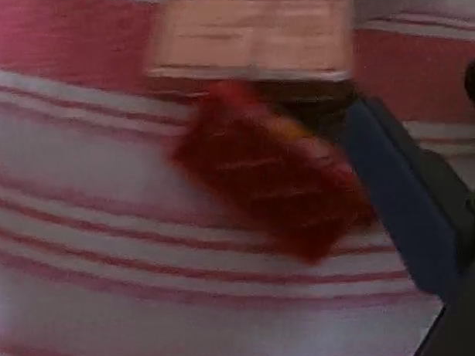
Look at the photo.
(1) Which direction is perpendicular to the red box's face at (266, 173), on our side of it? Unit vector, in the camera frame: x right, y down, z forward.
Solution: x=-0.44, y=0.45, z=-0.78
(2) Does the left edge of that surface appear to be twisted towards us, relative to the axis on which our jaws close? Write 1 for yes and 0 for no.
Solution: 0
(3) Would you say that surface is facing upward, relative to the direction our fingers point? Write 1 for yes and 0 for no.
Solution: 1
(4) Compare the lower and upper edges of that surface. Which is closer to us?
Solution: Upper.
